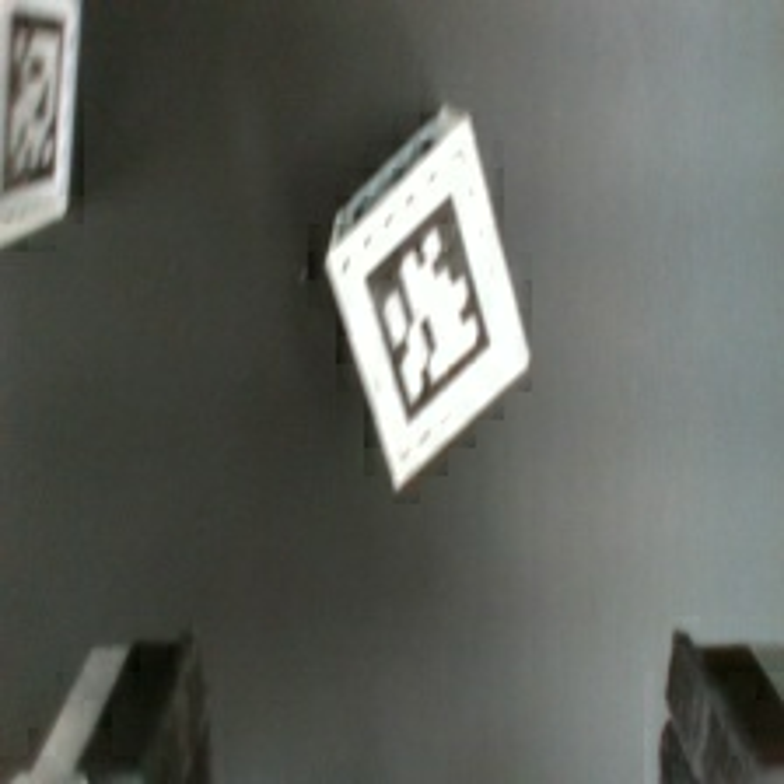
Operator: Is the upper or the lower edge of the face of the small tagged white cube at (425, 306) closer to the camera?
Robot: upper
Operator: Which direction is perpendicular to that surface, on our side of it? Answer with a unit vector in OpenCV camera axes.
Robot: [0.04, 0.27, -0.96]
